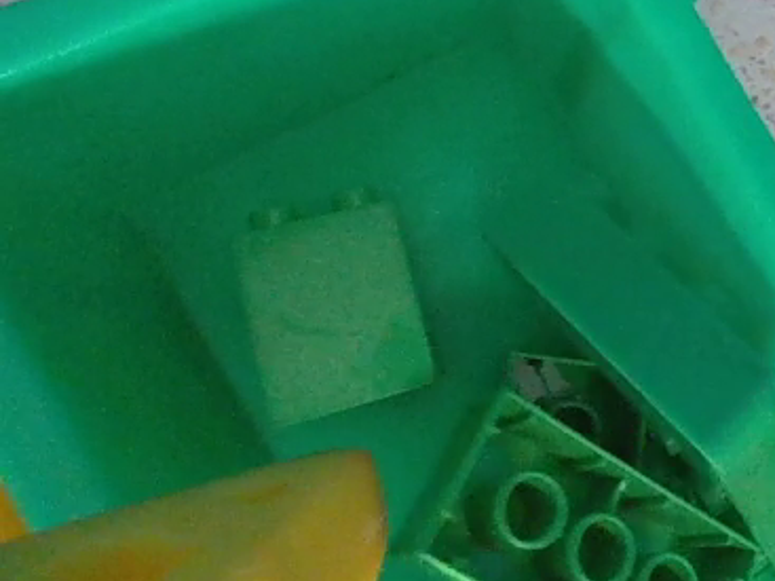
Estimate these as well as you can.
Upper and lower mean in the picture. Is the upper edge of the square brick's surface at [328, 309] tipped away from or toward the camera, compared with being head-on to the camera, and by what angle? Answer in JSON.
{"direction": "away", "degrees": 4}

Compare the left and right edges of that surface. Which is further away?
Left

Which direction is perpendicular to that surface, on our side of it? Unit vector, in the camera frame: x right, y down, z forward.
x=-0.10, y=-0.08, z=-0.99

